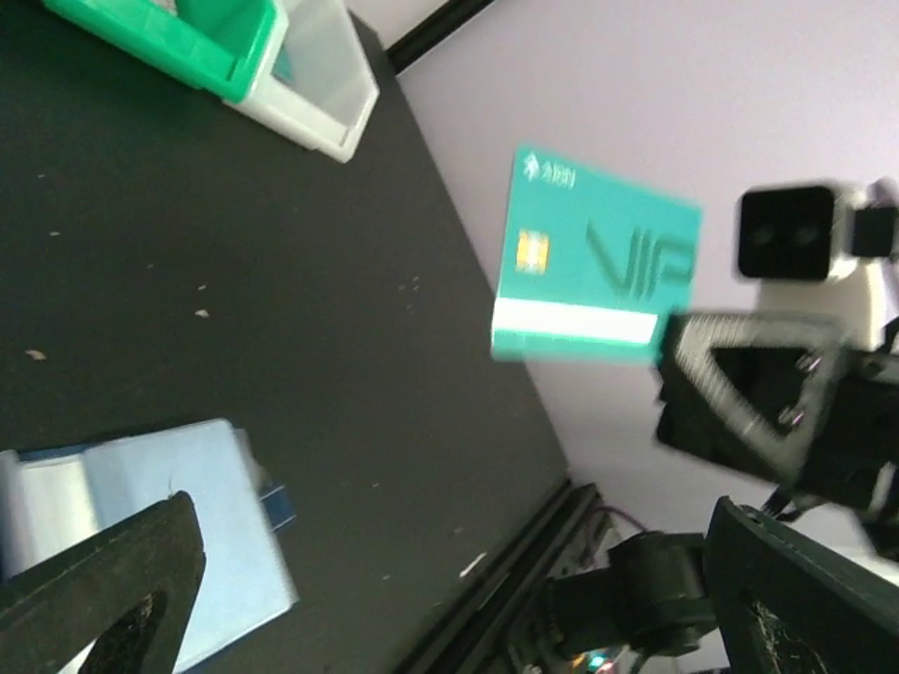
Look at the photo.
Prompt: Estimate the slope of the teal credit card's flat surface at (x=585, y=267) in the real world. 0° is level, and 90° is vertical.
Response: 43 degrees.

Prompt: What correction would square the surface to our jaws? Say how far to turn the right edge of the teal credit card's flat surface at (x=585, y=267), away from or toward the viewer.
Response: Turn it 33 degrees toward the viewer.

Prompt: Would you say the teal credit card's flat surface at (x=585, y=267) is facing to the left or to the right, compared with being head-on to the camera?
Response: Right.

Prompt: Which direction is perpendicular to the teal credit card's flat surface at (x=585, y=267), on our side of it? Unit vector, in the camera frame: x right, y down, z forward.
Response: [0.53, 0.11, -0.84]

